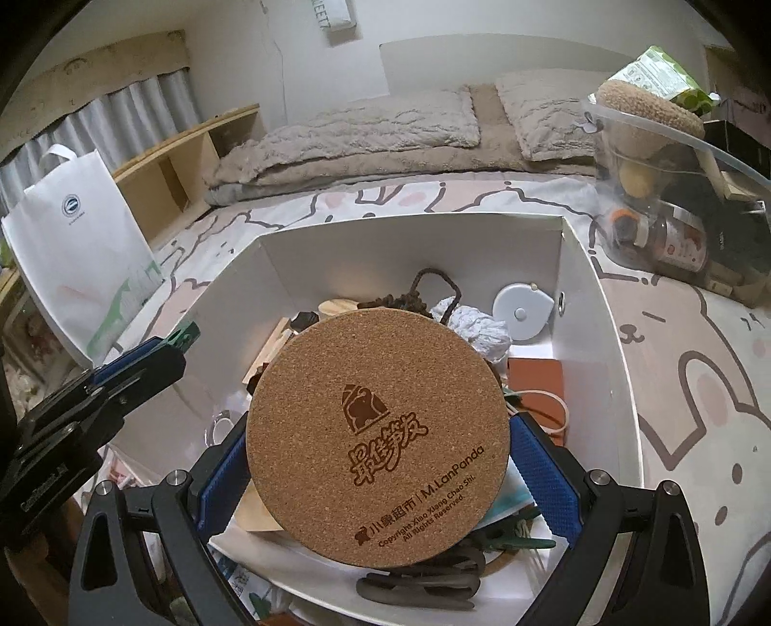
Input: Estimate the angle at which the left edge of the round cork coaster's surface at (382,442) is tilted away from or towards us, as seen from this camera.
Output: Towards by 7°.
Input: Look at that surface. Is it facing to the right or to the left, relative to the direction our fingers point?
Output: Right.
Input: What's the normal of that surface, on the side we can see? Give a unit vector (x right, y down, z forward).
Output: x=0.12, y=-0.35, z=-0.93
